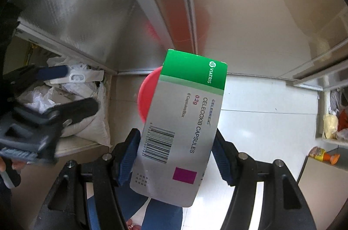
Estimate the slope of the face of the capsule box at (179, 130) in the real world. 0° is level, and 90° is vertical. 8°
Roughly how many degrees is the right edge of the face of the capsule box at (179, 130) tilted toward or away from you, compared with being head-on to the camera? toward by 1°
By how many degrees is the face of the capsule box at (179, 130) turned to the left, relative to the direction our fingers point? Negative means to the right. 3
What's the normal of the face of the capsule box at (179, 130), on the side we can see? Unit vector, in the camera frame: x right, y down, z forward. x=-0.06, y=-0.06, z=-1.00
